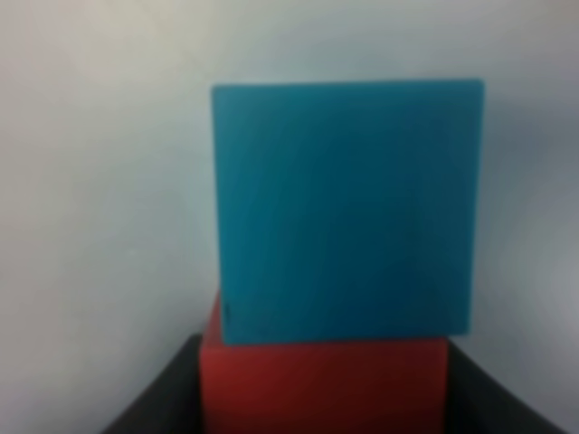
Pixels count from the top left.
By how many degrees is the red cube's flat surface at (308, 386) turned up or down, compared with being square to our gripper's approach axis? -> 9 degrees up.
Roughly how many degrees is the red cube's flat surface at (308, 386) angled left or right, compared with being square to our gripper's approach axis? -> 1 degree right.
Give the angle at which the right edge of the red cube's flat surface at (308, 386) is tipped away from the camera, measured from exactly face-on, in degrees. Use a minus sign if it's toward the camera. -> 4
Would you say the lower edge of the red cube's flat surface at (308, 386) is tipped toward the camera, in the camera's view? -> No.
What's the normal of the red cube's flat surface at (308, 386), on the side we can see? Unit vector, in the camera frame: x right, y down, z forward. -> [0.03, 0.22, -0.97]
